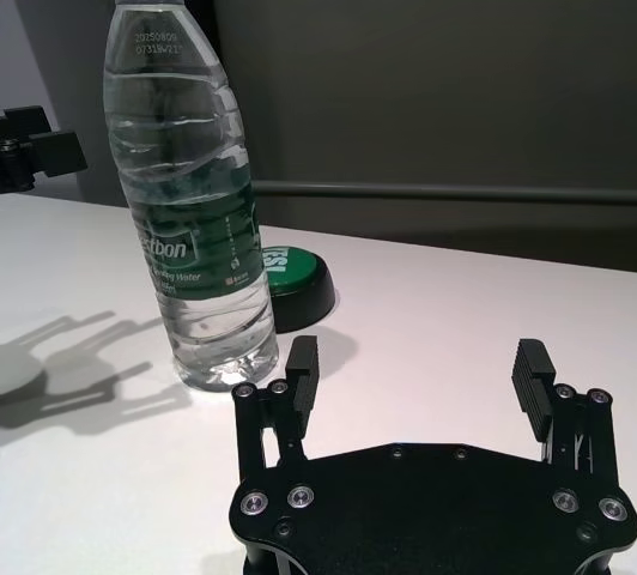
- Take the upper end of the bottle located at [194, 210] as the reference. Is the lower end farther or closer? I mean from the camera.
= Farther.
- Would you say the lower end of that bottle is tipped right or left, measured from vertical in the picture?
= Right.
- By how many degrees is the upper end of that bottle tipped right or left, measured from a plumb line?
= 1 deg right.
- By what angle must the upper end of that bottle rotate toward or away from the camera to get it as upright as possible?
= Turn it 2 deg toward the camera.
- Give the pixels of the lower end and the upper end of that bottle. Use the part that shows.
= [232, 388] and [150, 0]
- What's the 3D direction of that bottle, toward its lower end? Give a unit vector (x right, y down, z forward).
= x=0.08, y=0.88, z=0.47
